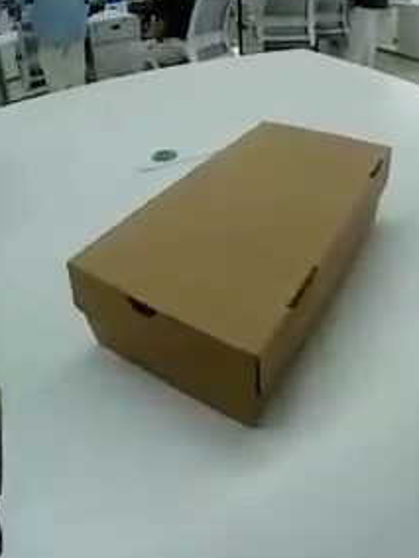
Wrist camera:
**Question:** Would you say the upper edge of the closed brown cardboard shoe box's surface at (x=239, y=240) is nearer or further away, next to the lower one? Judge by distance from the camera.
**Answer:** further away

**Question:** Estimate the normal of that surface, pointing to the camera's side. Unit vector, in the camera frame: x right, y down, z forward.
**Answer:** (-0.07, -0.73, -0.68)

